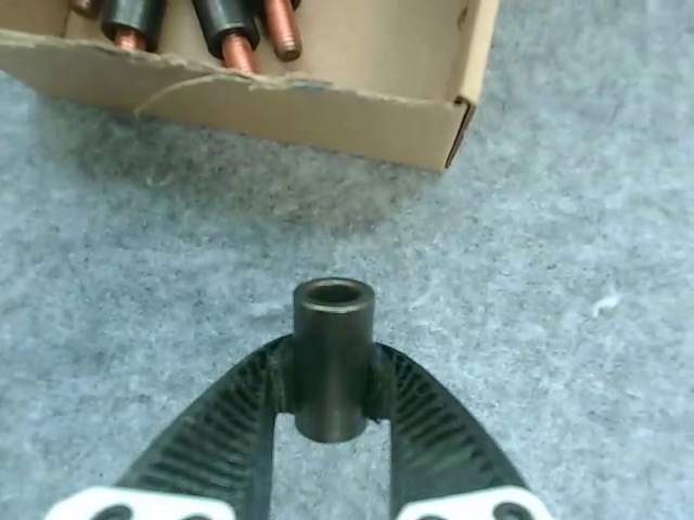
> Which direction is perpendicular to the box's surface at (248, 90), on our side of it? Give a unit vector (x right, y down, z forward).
(-0.20, 0.98, -0.08)
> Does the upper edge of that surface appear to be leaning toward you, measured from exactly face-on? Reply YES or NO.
YES
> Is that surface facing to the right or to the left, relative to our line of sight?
left
